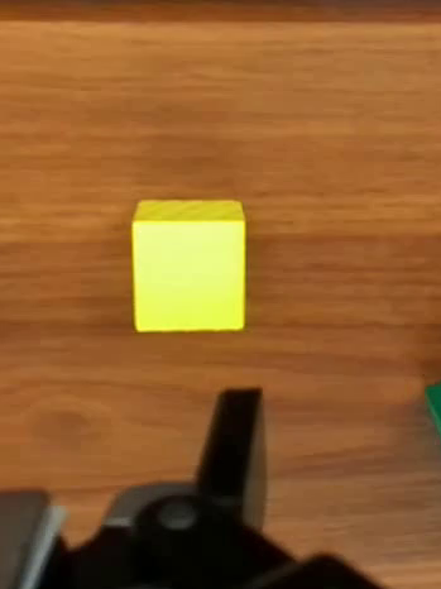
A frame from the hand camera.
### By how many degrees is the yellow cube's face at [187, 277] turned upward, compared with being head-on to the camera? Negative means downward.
-16

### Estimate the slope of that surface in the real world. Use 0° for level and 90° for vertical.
1°

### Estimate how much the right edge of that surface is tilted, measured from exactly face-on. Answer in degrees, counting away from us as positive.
-3

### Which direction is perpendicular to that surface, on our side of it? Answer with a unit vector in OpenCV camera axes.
(-0.01, 0.29, -0.96)

